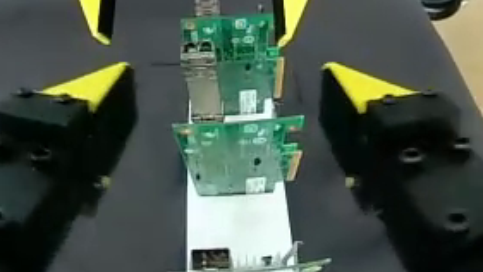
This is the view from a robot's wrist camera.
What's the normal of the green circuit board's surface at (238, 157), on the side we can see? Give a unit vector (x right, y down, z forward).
x=0.08, y=0.88, z=-0.46
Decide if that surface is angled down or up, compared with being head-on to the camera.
down
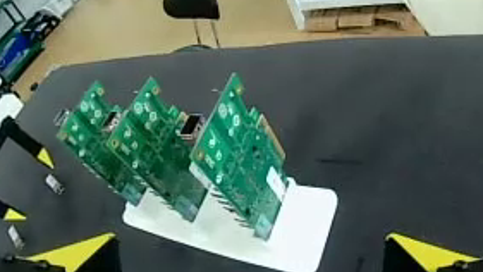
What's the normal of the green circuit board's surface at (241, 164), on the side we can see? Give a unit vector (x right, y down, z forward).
x=0.83, y=0.09, z=-0.55
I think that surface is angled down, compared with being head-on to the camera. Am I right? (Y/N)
Y
